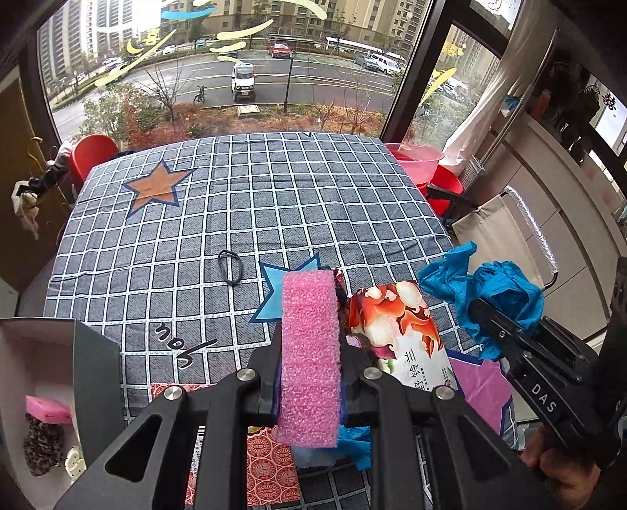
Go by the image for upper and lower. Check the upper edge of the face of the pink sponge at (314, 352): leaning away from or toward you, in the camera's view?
Away.
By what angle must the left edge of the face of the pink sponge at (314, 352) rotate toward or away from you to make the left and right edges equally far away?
Turn it away from me by 2 degrees.
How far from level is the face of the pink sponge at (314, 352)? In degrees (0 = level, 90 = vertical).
9 degrees.
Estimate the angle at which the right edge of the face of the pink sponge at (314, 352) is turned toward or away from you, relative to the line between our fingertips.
Toward by 1 degree.
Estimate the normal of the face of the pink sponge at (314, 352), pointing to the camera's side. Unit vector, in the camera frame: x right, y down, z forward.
(0.02, -0.57, -0.82)
